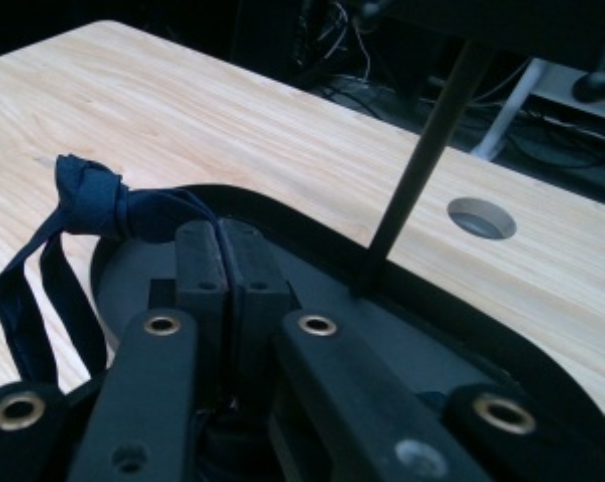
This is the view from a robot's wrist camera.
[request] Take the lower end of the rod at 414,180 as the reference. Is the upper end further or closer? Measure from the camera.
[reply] closer
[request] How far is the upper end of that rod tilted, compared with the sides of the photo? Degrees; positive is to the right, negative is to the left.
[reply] 27
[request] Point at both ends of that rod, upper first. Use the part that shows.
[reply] 482,43 and 356,295
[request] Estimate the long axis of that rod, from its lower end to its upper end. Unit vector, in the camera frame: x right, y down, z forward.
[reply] x=0.19, y=-0.66, z=-0.73
